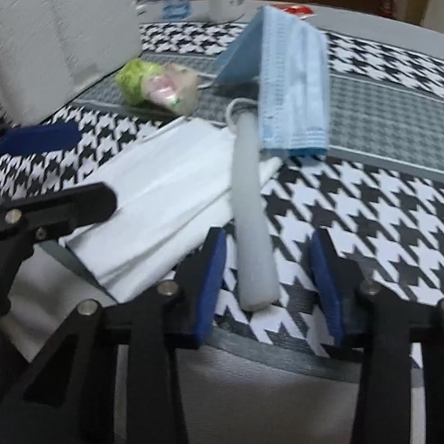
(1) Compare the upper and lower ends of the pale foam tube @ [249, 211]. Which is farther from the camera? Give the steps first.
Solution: Ends: lower [259, 310]; upper [242, 112]
Axis, upper to lower (right, down, forward): [0.01, 0.85, -0.52]
Result: upper
